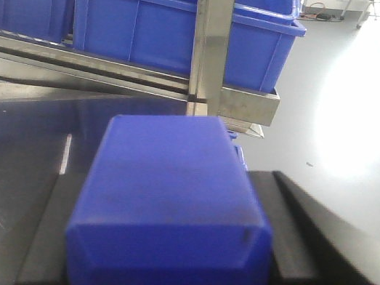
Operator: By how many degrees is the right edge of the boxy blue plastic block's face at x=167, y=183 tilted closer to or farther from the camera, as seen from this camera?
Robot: Closer by 2°
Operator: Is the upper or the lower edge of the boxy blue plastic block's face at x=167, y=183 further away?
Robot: Upper
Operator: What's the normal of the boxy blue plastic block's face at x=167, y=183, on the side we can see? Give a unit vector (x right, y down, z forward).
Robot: (0.00, -0.88, -0.47)
